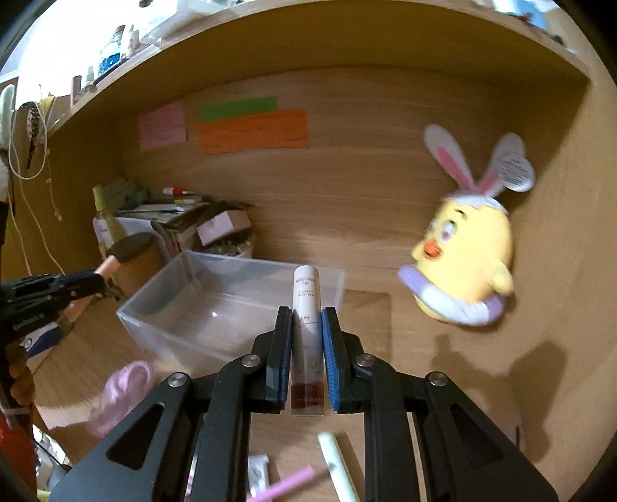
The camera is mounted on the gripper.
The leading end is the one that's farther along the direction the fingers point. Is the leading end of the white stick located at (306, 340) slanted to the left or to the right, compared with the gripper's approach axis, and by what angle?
1 deg to the right

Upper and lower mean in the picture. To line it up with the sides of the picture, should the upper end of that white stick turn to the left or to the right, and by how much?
0 deg

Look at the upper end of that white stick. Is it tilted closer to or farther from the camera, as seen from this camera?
Farther from the camera

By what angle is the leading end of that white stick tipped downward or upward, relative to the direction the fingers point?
32 deg upward

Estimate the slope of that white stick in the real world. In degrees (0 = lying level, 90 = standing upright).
15 deg

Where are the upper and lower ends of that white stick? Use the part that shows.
(307, 265) and (306, 414)

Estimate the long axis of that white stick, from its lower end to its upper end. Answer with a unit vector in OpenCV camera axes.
[0.00, -0.71, 0.71]

